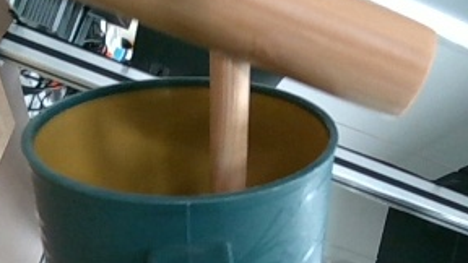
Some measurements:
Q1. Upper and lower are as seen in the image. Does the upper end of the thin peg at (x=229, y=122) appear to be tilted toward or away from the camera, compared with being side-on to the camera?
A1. Toward the camera

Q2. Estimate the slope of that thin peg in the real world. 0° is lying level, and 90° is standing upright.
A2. 22 degrees

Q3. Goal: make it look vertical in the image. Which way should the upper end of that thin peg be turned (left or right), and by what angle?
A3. Turn it 1 degree right

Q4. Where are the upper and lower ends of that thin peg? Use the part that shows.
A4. (x=228, y=51) and (x=230, y=192)

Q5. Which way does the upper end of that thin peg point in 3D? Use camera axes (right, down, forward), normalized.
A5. x=-0.01, y=-0.93, z=-0.36

